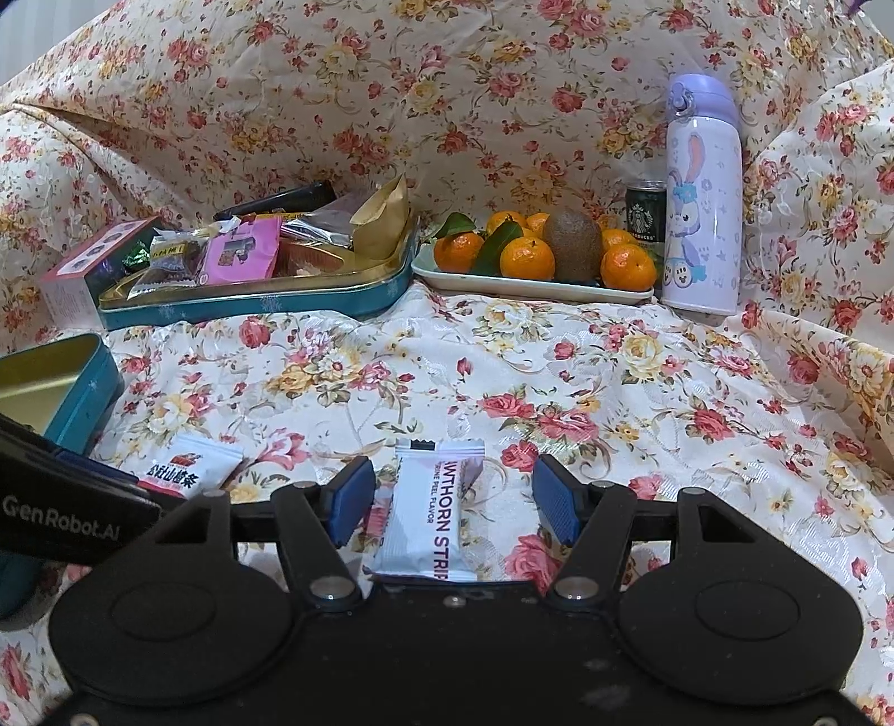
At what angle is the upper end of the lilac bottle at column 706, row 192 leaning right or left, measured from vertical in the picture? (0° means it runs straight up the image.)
1 degree left

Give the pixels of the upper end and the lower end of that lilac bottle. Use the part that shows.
column 696, row 74 and column 701, row 312

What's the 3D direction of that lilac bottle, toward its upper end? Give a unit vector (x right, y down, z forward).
x=0.02, y=-0.97, z=-0.23

